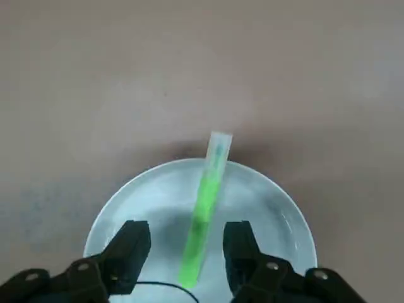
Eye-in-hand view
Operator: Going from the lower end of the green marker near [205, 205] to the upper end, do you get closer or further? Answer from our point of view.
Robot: closer
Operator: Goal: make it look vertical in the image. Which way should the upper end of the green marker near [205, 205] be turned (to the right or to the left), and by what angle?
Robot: turn it 14 degrees left
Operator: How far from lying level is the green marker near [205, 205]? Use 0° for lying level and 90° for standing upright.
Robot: 6 degrees
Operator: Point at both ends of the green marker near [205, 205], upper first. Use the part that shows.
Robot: [222, 133] and [185, 287]
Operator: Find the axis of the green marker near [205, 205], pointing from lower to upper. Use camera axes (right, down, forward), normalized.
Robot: x=0.22, y=-0.96, z=-0.15
